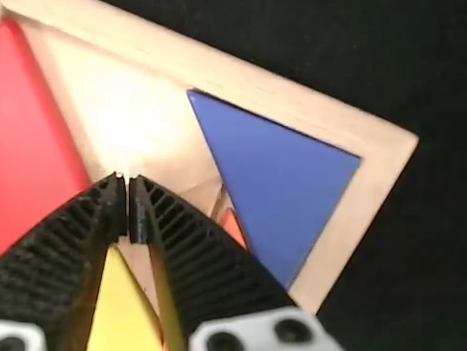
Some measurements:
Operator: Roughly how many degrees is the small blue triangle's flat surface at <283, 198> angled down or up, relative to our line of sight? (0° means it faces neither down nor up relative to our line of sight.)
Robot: 22 degrees down.
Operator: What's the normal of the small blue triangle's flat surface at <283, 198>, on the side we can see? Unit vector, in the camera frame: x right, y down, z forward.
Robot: (0.02, 0.32, -0.95)
